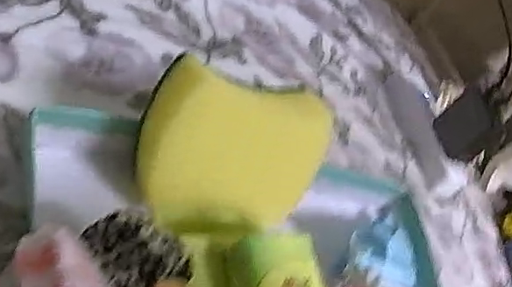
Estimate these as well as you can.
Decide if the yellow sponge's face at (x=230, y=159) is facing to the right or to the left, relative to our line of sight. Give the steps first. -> Normal (right, down, forward): x=0.46, y=0.48, z=-0.75
Result: right
